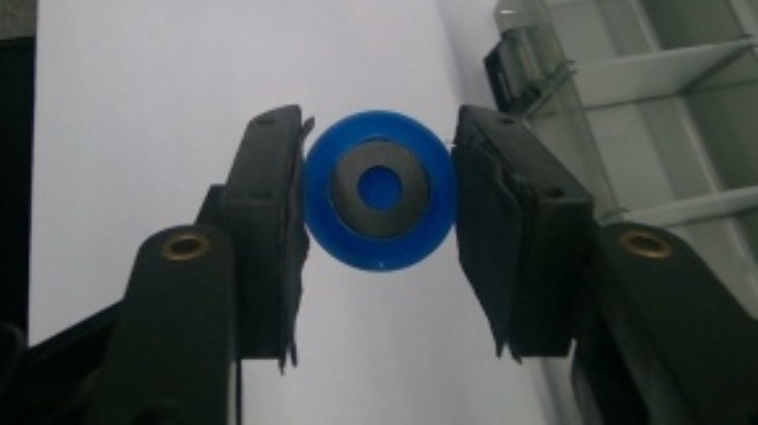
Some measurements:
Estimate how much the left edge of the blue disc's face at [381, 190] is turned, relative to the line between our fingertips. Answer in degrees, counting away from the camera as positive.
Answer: 3
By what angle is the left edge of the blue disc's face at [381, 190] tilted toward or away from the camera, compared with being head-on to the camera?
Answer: Toward by 3°.
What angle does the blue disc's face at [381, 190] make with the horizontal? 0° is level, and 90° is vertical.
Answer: 13°.
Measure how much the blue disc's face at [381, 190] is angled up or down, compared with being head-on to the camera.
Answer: Up by 2°.
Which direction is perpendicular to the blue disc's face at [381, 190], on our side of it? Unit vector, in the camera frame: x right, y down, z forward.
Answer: (0.04, 0.00, -1.00)
